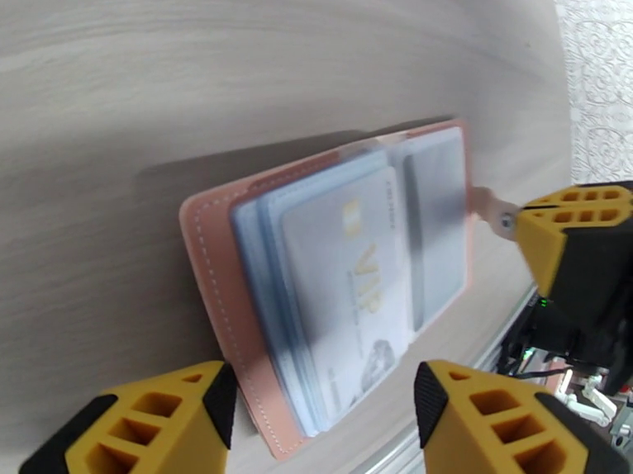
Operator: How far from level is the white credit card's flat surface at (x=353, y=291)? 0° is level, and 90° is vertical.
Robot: 2°
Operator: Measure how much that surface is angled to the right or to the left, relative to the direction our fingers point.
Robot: to the right by 42°
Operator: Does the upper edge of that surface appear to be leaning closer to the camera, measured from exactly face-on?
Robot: yes
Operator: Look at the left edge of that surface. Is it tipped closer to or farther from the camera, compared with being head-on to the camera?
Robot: closer to the camera
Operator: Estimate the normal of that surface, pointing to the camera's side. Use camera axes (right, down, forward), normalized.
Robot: (0.66, 0.16, -0.73)
